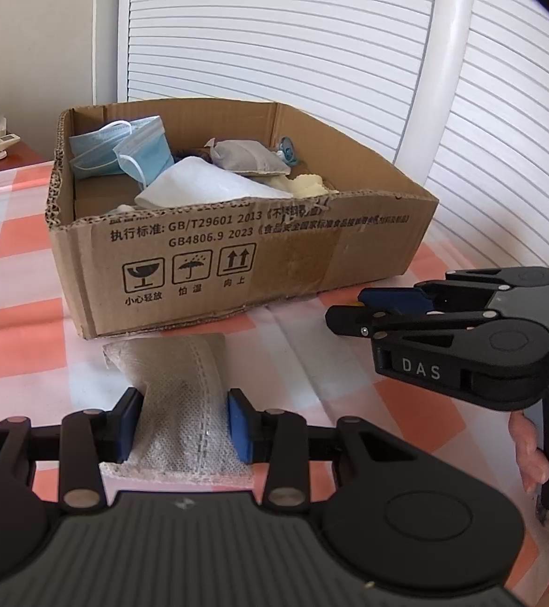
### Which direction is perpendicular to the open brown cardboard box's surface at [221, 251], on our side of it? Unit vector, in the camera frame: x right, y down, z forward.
(0.45, 0.70, -0.56)

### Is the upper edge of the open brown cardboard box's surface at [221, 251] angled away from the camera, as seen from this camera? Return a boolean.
False

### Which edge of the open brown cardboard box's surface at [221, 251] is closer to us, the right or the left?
Left.

